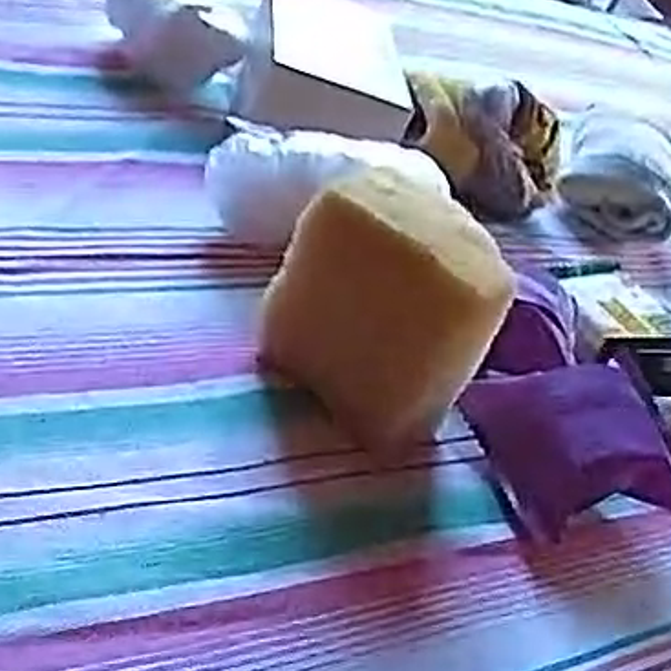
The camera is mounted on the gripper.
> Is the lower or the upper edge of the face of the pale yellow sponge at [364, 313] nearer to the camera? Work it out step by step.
Normal (right, down, forward): [-0.55, 0.31, -0.78]
Result: the upper edge
